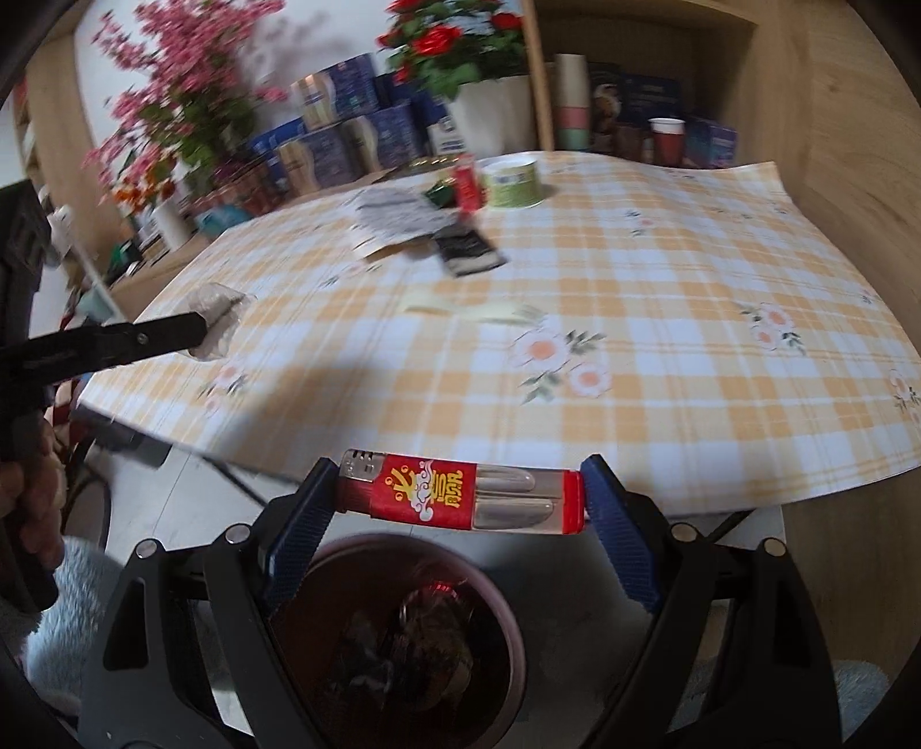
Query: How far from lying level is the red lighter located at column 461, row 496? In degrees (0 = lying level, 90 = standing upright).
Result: 13 deg
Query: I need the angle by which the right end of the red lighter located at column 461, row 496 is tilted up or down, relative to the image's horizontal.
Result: down by 7 deg
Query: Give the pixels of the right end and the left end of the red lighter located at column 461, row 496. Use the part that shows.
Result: column 585, row 506 and column 338, row 476
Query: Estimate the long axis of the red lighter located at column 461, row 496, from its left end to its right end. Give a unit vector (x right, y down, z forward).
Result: [0.99, 0.12, -0.03]
